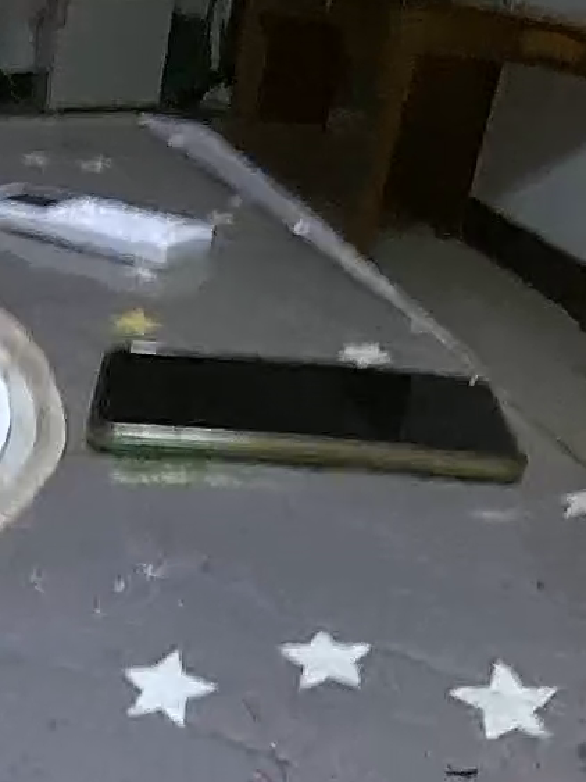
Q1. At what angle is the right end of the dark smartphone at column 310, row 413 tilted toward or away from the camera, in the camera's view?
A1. away by 5°

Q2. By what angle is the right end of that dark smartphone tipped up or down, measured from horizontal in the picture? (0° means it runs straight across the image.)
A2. down by 6°

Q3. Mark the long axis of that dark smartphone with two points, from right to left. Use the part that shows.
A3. column 528, row 442 and column 91, row 394

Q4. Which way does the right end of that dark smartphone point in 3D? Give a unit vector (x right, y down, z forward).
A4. x=0.99, y=0.12, z=0.07

